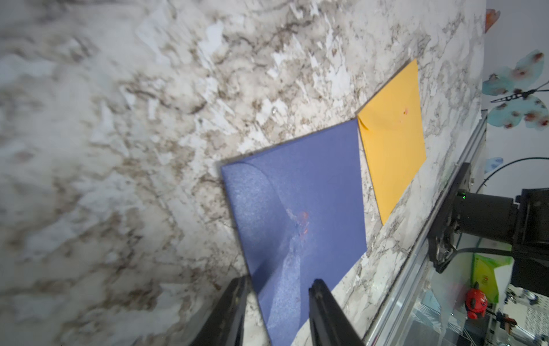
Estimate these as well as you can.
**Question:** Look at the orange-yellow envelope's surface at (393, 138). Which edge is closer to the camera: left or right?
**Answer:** The left edge

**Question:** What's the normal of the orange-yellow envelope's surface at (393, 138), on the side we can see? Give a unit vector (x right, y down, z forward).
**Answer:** [0.59, 0.10, -0.80]

